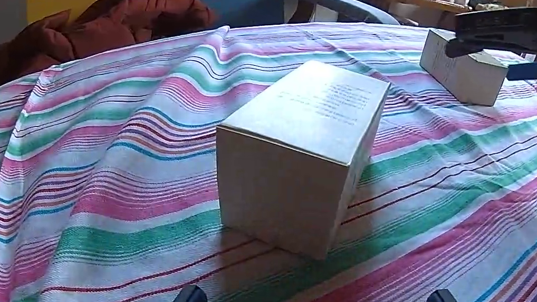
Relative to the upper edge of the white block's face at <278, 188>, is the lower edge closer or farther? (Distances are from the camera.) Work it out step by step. Normal (right, down, forward): x=-0.40, y=0.48, z=-0.78
Result: Farther
